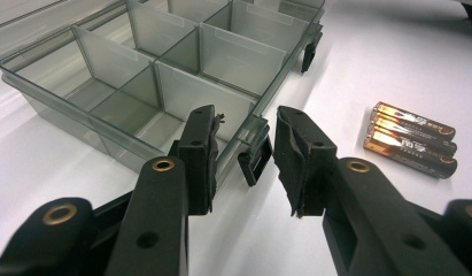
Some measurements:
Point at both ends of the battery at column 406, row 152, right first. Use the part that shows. column 454, row 171 and column 366, row 136
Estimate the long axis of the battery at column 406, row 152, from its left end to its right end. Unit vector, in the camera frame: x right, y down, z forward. (0.87, 0.41, -0.26)
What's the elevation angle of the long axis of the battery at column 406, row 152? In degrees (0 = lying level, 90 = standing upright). 2°.
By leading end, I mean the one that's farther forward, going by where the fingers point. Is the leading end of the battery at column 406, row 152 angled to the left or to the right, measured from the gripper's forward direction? To the left.
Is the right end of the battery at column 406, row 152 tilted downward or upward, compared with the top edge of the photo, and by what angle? 22° downward.
